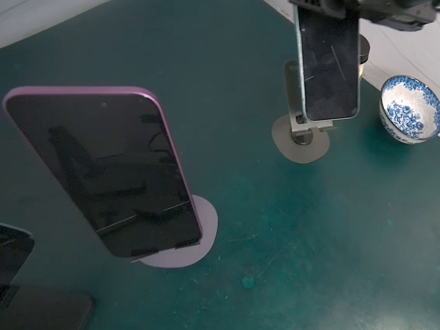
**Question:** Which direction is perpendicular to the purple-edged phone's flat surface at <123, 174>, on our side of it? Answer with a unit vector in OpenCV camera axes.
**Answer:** (0.05, 0.59, -0.81)

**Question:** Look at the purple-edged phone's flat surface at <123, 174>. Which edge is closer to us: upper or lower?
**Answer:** Upper

